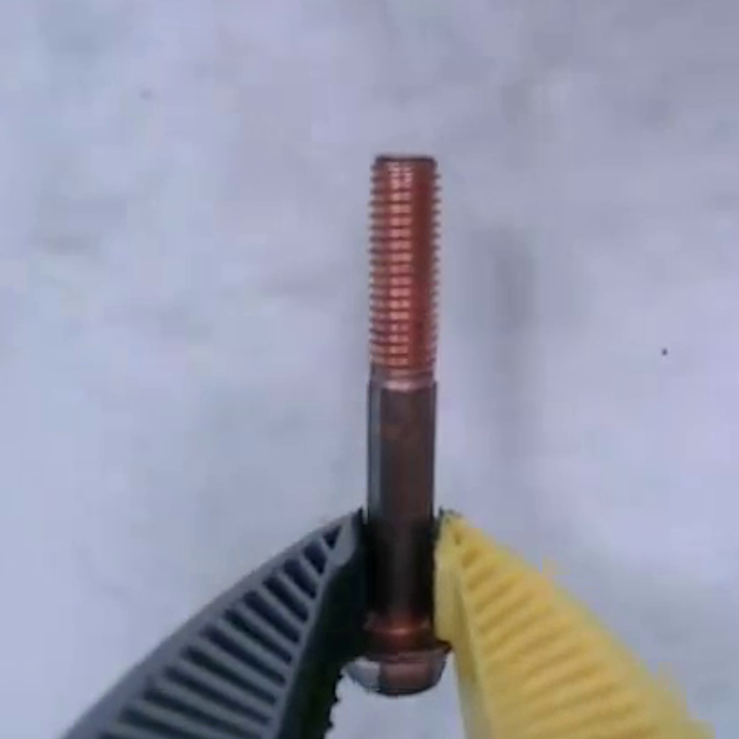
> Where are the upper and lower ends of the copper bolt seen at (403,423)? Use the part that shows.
(404,157) and (401,694)
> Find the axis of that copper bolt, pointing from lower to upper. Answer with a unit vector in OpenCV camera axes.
(0.00, -0.99, -0.17)
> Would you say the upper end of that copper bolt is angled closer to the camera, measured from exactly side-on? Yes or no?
yes
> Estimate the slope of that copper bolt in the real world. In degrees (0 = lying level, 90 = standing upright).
10°
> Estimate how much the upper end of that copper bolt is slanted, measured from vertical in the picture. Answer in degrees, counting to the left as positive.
0
